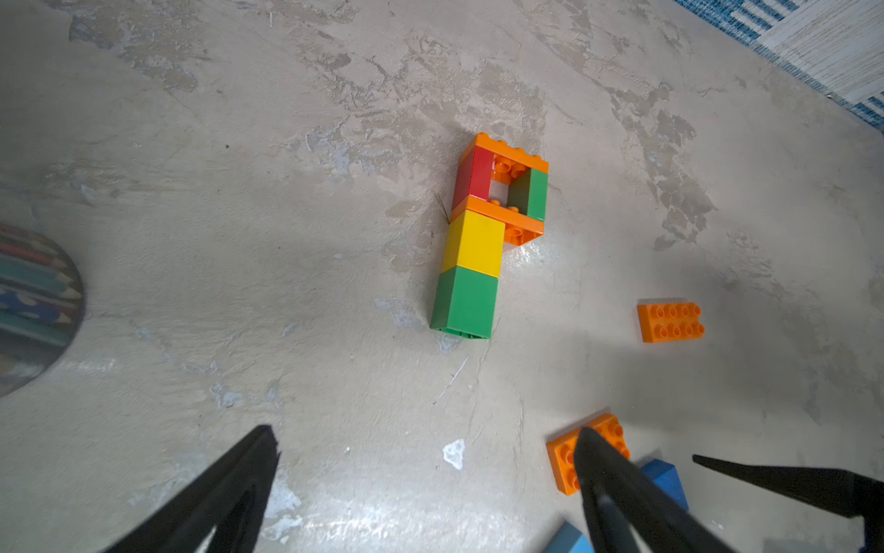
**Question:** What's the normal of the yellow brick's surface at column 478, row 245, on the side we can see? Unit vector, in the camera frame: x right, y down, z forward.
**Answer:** (0.31, -0.20, -0.93)

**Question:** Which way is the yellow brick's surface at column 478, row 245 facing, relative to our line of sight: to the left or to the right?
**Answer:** right

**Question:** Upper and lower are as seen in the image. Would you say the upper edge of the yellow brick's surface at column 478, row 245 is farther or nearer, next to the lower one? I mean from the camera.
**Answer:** farther

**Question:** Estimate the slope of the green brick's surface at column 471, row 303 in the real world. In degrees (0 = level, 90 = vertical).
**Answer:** 3 degrees

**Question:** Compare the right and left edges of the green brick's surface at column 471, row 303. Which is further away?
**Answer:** right

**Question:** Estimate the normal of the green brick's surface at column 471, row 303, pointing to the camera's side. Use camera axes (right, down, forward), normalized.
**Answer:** (0.30, -0.17, -0.94)

